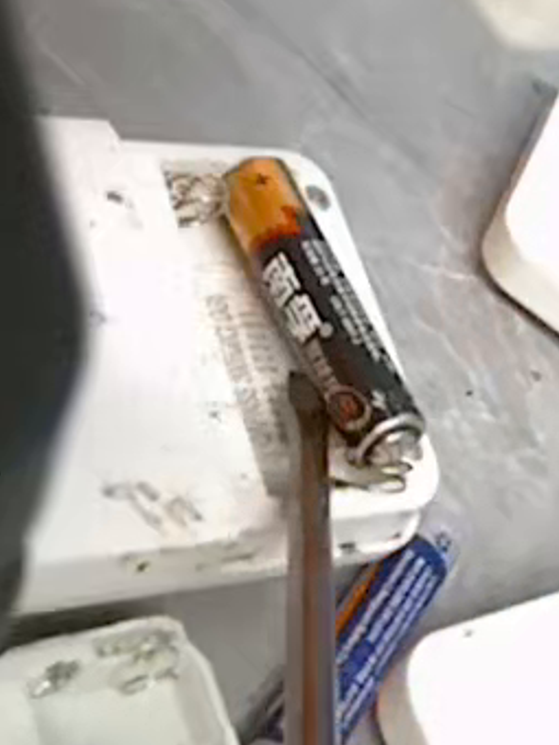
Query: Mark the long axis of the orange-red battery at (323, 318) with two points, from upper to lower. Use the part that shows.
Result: (240, 163) and (405, 472)
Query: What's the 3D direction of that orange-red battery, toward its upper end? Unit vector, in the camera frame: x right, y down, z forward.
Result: x=-0.45, y=-0.81, z=0.37
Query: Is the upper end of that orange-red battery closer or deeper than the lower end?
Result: deeper
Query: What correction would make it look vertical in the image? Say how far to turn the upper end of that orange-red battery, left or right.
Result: turn it 28 degrees right
